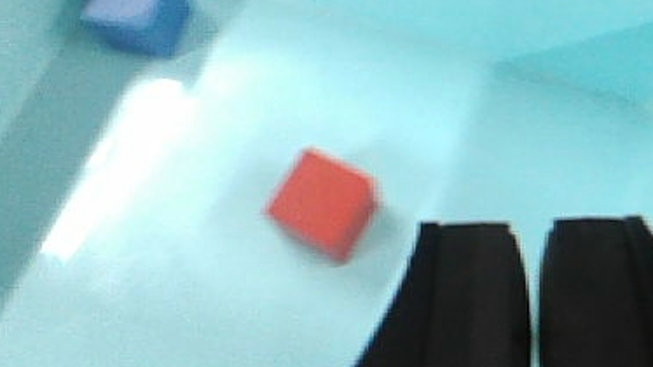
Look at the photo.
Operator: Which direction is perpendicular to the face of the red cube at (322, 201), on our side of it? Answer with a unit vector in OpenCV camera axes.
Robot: [-0.15, -0.31, -0.94]
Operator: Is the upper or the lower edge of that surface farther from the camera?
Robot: the upper edge
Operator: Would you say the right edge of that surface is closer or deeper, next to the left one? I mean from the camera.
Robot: closer
